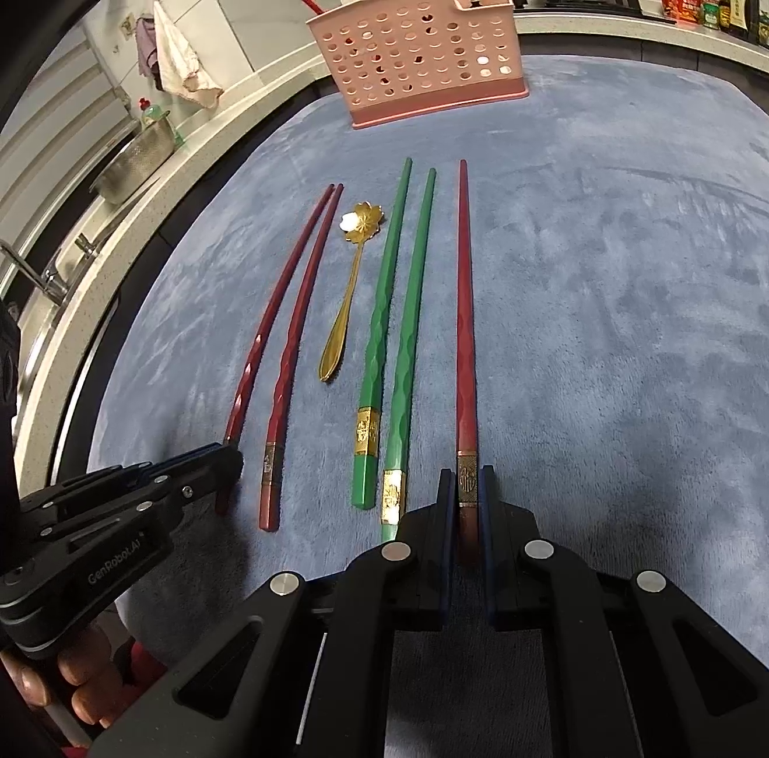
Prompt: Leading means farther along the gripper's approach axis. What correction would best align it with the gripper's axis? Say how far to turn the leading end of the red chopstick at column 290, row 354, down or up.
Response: turn it 50 degrees down

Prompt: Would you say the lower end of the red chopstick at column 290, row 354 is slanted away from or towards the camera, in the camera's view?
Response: towards

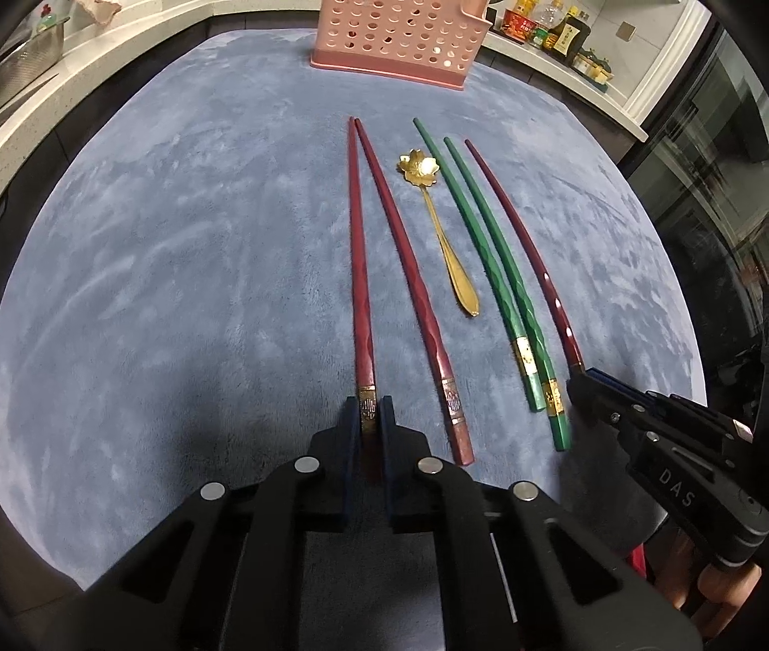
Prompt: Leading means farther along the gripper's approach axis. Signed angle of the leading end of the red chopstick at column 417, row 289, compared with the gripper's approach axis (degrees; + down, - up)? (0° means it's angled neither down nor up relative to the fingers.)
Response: -54

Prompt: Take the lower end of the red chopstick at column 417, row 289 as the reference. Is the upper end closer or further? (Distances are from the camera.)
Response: further

